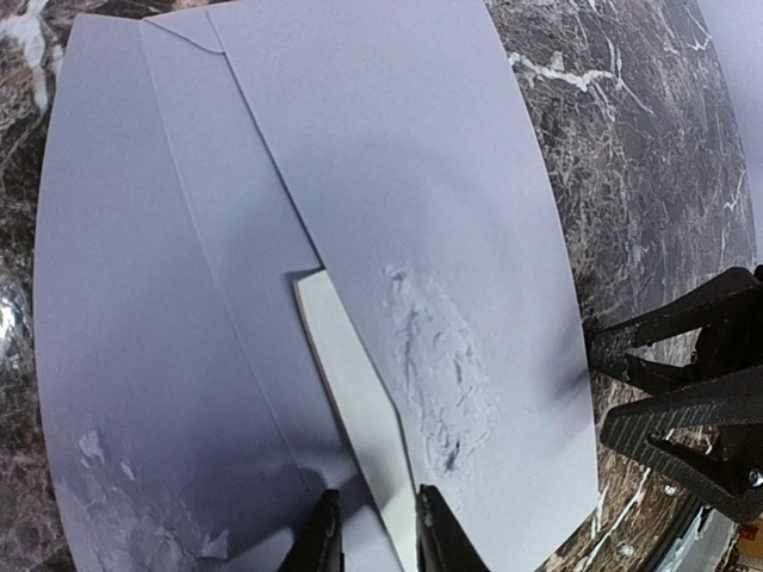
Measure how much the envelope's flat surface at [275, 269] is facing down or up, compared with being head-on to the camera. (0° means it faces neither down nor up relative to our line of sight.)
up by 2 degrees
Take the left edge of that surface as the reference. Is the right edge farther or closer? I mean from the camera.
farther
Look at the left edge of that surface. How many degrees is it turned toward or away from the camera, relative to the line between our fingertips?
toward by 29 degrees
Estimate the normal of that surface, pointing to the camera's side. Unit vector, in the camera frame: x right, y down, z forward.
(0.49, 0.01, -0.87)
